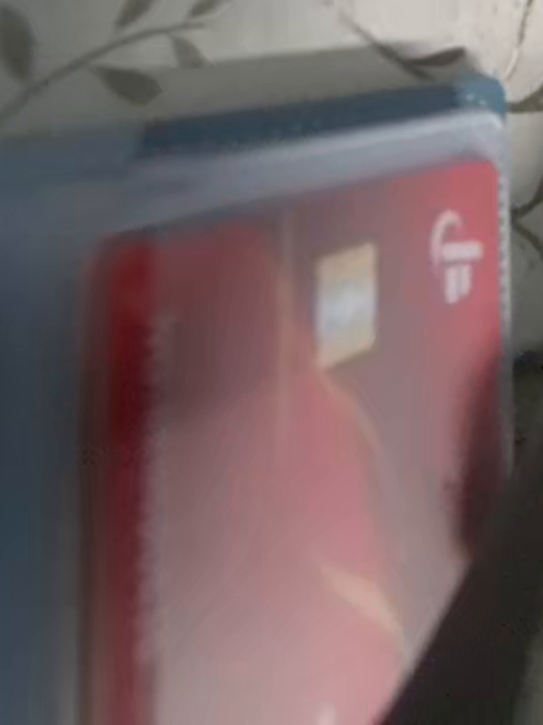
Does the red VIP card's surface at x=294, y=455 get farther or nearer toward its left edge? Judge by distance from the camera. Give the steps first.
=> Normal (right, down, forward): (0.66, 0.12, -0.74)
Result: nearer
